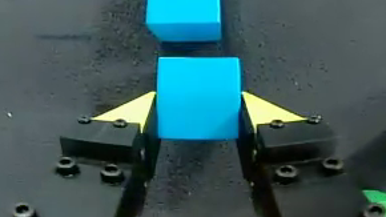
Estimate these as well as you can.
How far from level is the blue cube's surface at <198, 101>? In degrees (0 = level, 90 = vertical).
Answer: 3°.
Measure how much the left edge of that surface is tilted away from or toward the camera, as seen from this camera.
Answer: Away from the camera by 2°.
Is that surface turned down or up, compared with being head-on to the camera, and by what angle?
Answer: 0°.
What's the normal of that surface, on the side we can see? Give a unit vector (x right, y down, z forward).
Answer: (-0.06, 0.03, -1.00)
